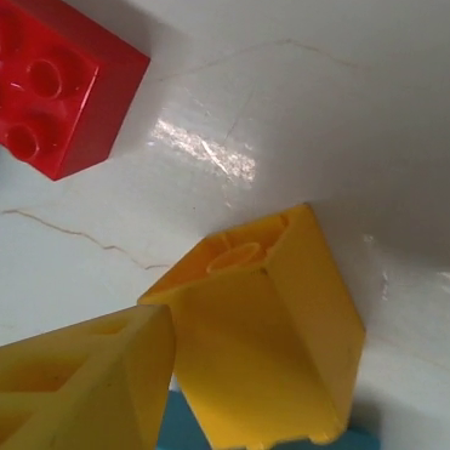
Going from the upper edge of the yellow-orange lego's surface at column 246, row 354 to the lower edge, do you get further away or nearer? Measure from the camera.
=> further away
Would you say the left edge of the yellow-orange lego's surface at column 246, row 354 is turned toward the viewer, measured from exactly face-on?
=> no
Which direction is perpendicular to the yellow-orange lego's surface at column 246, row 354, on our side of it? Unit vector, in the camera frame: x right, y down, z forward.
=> (-0.38, 0.37, -0.85)
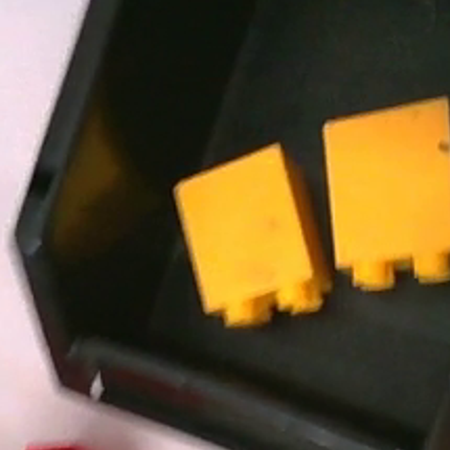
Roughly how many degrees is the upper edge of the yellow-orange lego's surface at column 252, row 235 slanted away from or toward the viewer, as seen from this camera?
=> 11° away from the viewer
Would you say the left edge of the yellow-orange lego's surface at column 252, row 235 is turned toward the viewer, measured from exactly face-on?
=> no
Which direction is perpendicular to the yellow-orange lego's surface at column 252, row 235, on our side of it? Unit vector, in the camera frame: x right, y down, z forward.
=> (-0.31, -0.20, -0.93)
